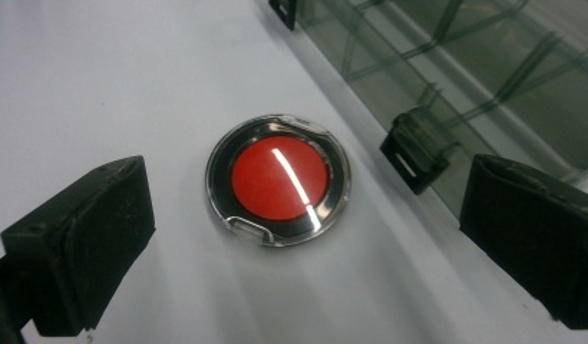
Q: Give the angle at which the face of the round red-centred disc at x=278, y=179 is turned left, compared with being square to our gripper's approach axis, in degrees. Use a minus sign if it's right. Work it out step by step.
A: Normal (right, down, forward): [0.02, -0.45, -0.89]
Fingers: [-0.04, -0.31, 0.95]
Result: 2
